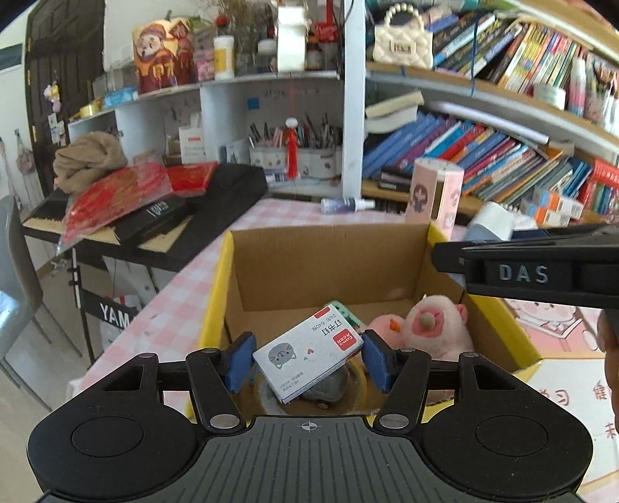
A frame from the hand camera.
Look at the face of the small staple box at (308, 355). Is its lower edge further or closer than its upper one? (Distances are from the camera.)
closer
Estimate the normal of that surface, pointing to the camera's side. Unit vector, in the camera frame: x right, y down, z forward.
x=-0.05, y=-0.69, z=-0.72
